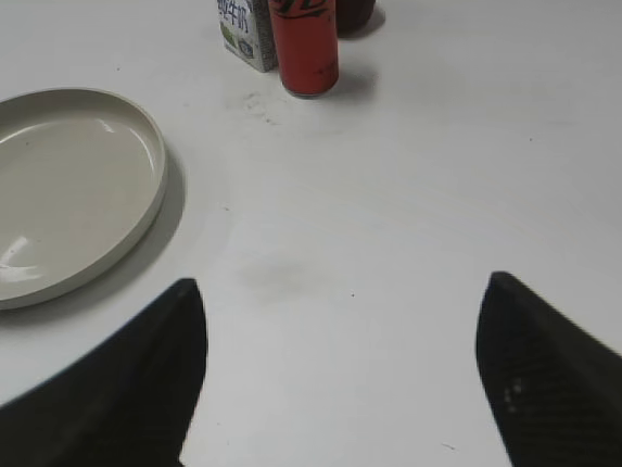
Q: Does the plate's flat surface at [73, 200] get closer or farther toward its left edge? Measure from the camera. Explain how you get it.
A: Normal (right, down, forward): (-0.11, -0.56, -0.82)
Result: farther
